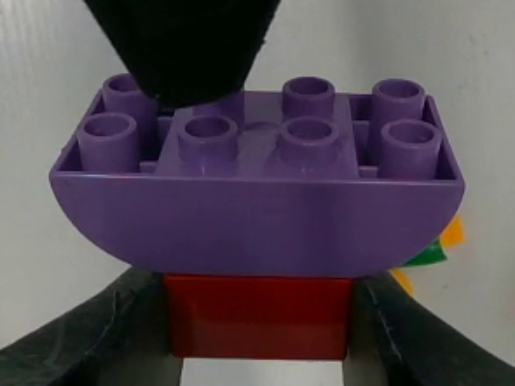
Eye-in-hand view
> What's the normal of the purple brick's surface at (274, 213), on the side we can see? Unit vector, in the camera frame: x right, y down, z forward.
x=-0.05, y=0.66, z=-0.75
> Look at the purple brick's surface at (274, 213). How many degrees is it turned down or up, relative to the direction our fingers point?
up by 11°
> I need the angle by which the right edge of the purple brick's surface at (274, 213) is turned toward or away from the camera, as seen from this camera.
toward by 2°
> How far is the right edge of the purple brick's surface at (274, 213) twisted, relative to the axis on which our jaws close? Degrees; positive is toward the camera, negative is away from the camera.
0
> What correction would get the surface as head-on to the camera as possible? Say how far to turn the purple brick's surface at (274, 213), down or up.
turn it up by 43°
